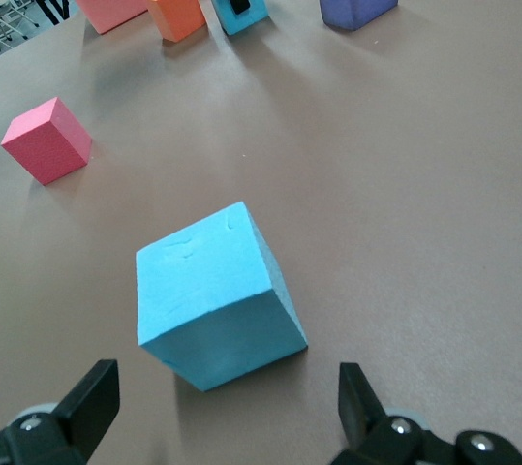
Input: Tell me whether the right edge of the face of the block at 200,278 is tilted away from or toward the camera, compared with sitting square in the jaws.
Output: Toward the camera.
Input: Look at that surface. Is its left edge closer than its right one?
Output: No.
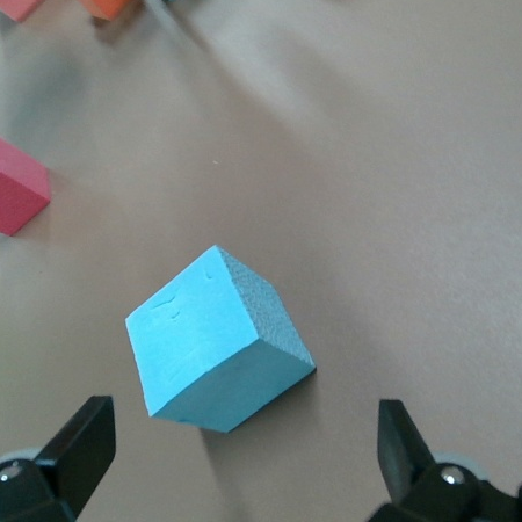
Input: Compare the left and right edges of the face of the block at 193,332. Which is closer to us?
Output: The right edge.
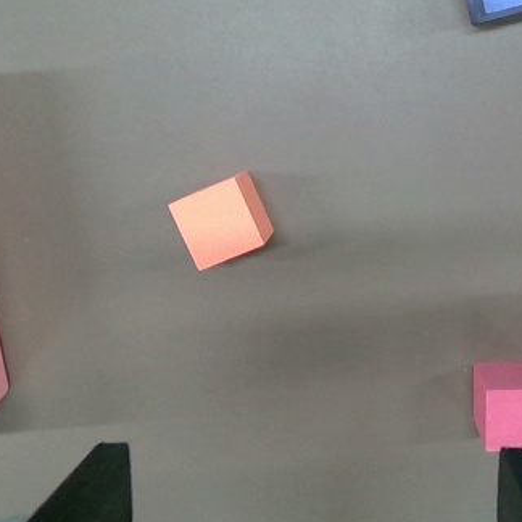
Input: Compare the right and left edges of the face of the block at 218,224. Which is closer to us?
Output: The right edge.
